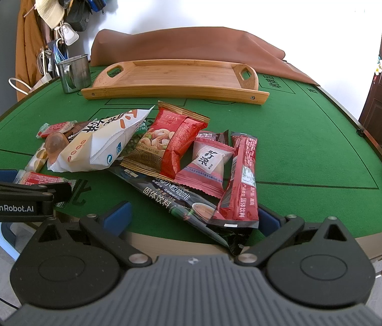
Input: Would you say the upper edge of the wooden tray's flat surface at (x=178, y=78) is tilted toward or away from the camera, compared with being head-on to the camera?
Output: away from the camera
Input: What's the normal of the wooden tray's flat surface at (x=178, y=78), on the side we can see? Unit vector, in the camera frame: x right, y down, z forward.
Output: x=0.01, y=-0.74, z=-0.67
